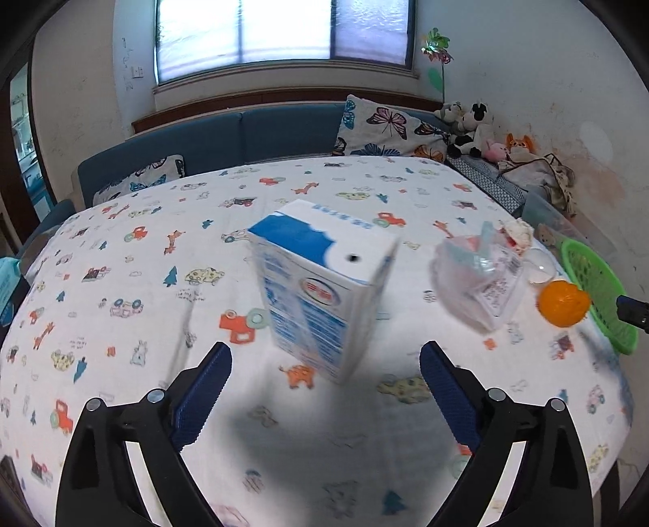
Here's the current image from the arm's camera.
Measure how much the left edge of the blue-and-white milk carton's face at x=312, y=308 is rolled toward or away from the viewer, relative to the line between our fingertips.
Away by 33°.
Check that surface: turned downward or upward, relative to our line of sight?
Down.
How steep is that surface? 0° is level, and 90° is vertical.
90°.
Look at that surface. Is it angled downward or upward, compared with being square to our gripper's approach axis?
Down.
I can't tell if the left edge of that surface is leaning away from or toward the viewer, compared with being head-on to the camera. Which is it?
Away.
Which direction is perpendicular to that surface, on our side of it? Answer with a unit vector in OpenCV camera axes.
(-0.53, 0.56, -0.64)
